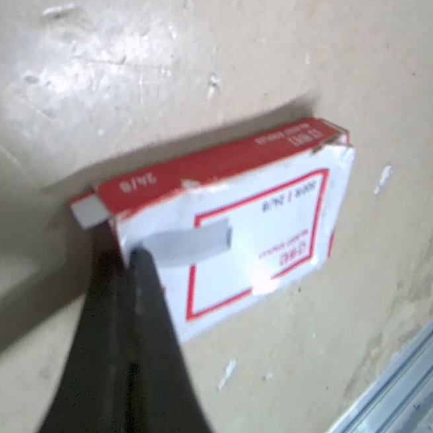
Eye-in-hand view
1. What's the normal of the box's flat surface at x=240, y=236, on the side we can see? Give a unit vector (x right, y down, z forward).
(0.62, 0.51, -0.60)
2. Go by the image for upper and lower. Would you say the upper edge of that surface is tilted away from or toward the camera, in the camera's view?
toward
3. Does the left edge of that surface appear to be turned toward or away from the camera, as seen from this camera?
toward
